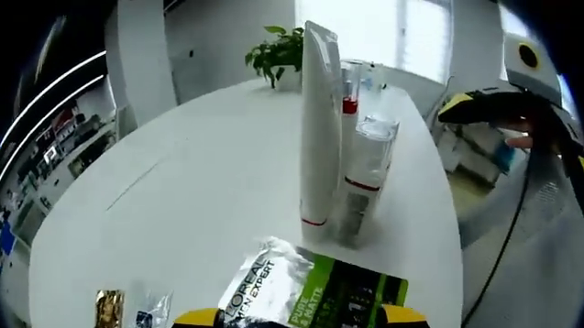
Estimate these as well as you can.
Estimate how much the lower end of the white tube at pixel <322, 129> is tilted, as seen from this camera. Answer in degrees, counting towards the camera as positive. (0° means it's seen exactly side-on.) -29
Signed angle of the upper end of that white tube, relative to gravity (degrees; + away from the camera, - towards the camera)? 1
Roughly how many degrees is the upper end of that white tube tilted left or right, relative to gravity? 0°
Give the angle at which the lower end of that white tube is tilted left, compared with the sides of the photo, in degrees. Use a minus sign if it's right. 3
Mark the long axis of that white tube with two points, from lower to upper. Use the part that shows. <313, 240> and <325, 21>
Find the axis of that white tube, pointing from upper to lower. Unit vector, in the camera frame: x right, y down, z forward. x=0.03, y=0.86, z=0.52
